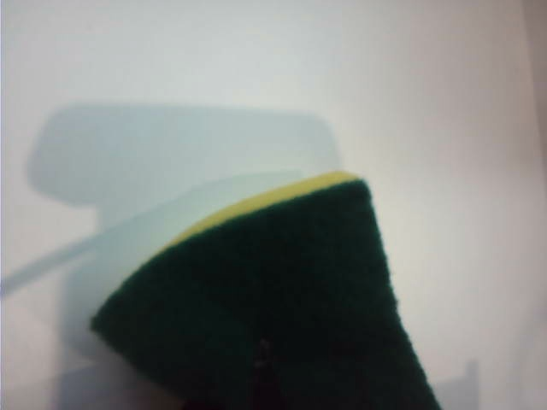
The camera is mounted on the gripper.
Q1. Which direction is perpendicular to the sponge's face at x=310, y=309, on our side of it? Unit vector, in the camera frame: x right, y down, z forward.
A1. [0.44, -0.03, -0.90]

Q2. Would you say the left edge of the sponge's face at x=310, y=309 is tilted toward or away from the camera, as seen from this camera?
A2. Toward the camera.

